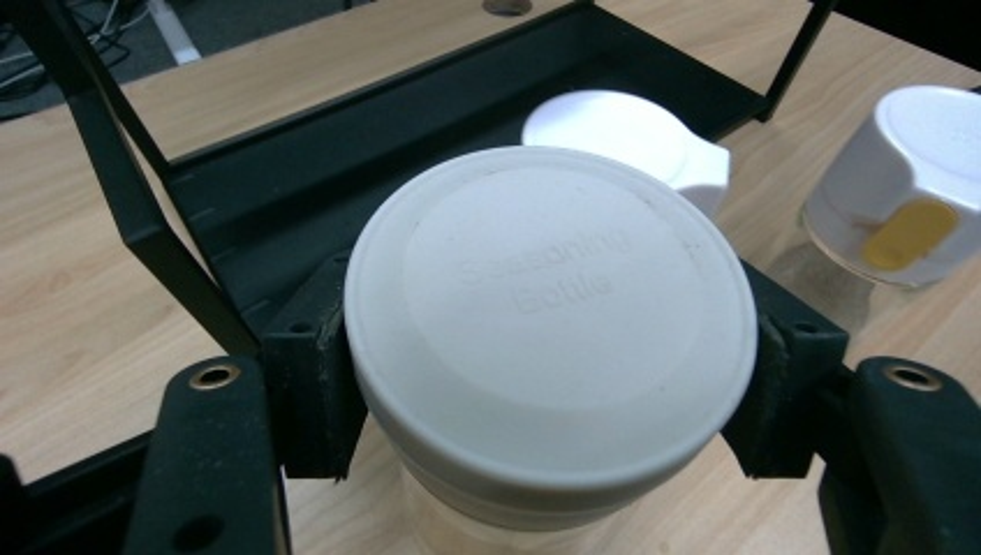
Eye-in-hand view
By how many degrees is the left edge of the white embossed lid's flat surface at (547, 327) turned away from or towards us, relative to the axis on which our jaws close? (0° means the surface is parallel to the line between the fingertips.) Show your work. Normal (right, down, forward): (0.04, -0.60, -0.80)
Line between the fingertips: (1.00, 0.00, 0.00)
Result: 2° towards
